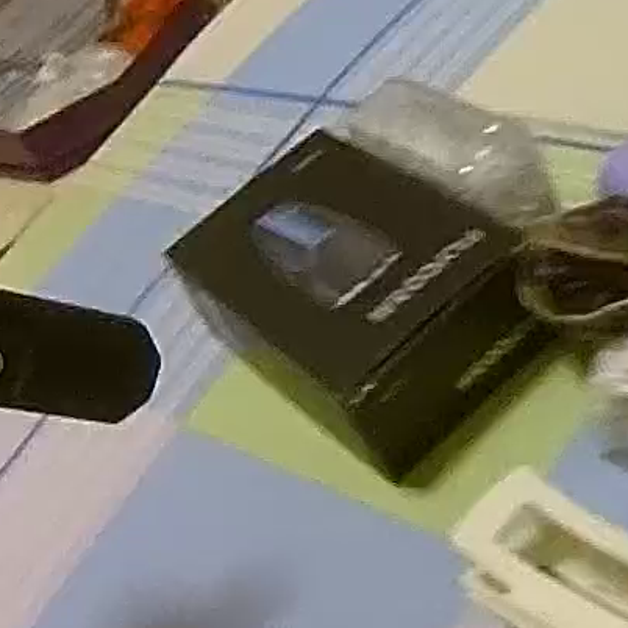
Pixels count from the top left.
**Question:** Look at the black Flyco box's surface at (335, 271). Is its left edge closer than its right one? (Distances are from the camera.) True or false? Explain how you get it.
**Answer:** Normal (right, down, forward): [-0.42, -0.67, -0.61]
Result: false

